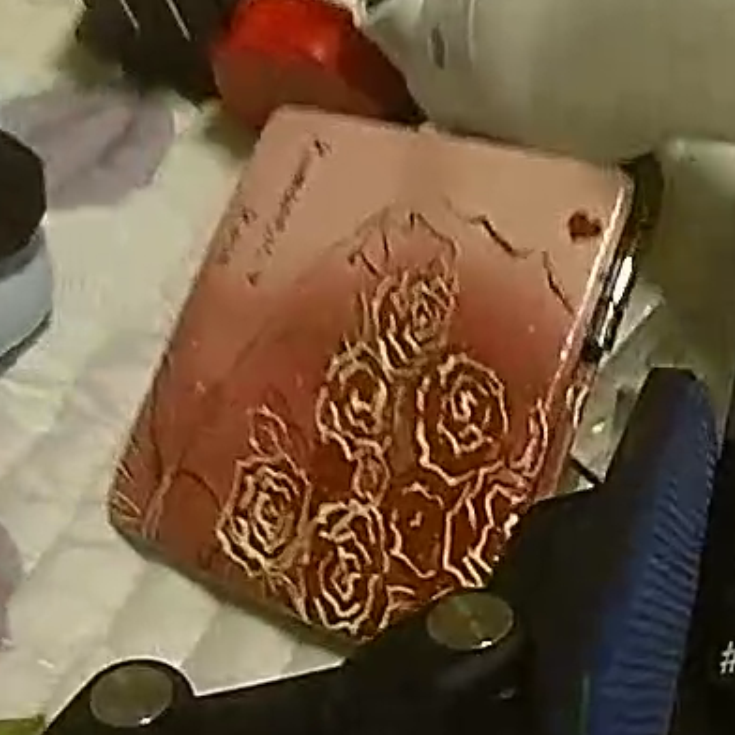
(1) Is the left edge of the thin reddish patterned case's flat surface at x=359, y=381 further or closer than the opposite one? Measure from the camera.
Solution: further
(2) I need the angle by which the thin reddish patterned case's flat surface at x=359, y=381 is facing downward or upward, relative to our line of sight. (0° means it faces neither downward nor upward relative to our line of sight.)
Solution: upward by 22 degrees
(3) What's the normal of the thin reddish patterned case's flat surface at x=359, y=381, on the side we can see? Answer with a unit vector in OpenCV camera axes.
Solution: [-0.48, -0.34, -0.81]
